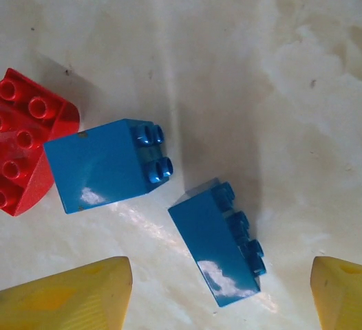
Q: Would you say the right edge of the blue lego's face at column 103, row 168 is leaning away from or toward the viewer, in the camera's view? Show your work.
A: Normal (right, down, forward): (-0.23, 0.10, -0.97)
Result: Toward the viewer.
